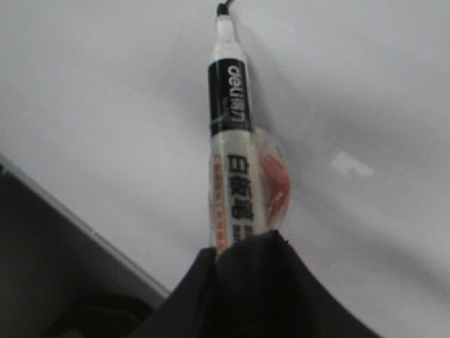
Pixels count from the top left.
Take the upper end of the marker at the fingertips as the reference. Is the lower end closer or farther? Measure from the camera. Closer.
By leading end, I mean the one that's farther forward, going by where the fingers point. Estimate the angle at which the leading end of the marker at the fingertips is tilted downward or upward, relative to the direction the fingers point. 41° up.
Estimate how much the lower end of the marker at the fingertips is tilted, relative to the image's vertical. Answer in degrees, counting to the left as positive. -5
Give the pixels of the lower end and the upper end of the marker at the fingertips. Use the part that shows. (241, 250) and (220, 4)
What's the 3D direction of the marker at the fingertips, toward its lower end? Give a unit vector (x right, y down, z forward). x=0.06, y=0.87, z=-0.49
